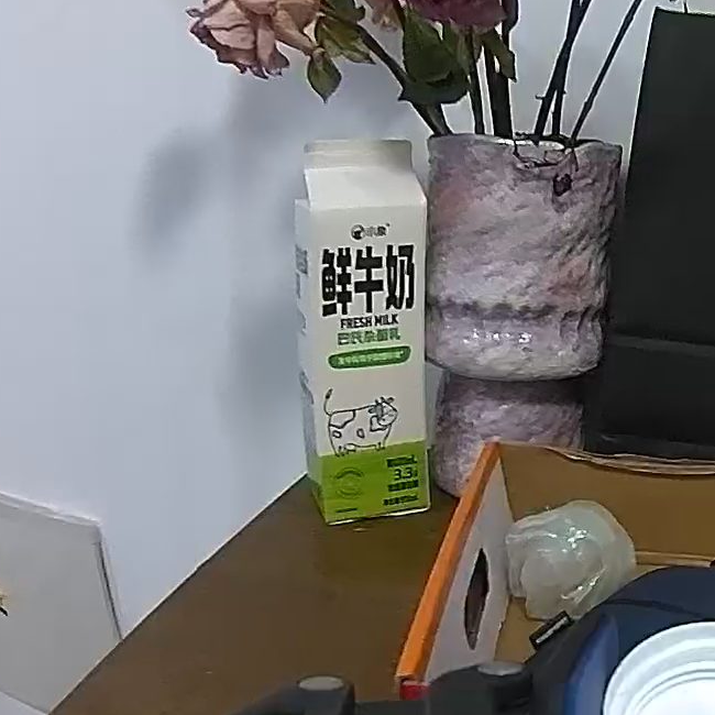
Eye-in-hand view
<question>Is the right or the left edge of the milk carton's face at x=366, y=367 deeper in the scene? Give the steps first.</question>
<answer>Normal (right, down, forward): [0.19, 0.24, -0.95]
Result: Right</answer>
